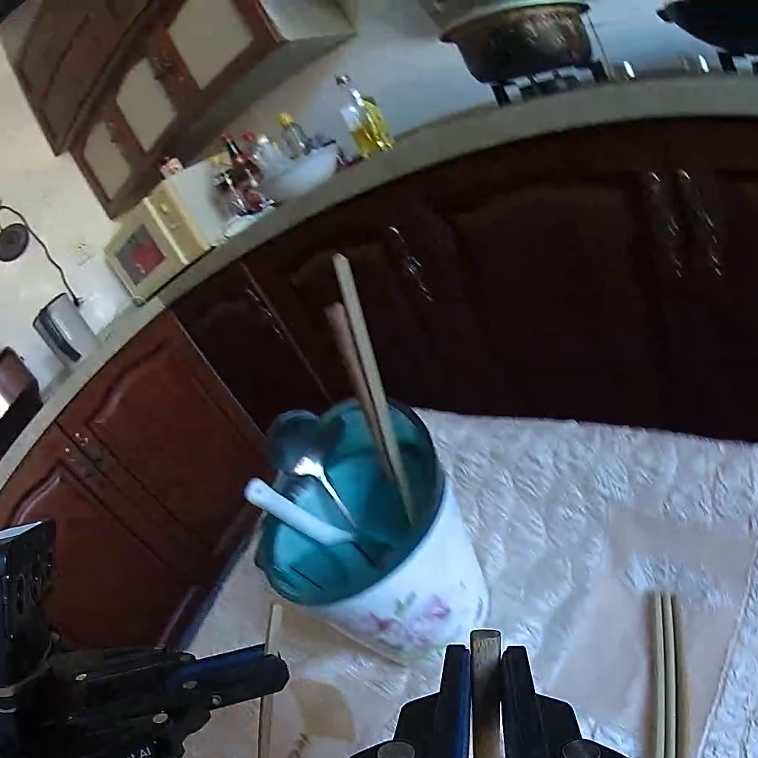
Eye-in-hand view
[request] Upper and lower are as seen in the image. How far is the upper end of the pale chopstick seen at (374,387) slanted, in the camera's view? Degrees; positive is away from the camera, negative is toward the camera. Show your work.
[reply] Ends: upper (339,252); lower (413,523)
Axis, lower to upper (right, down, forward): (-0.27, -0.96, -0.06)
Result: -5
